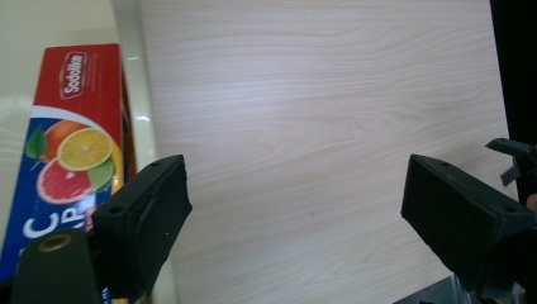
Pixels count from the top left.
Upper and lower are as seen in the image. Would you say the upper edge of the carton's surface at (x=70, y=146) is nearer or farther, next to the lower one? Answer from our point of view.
Farther
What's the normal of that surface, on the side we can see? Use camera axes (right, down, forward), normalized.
(0.13, -0.58, -0.81)
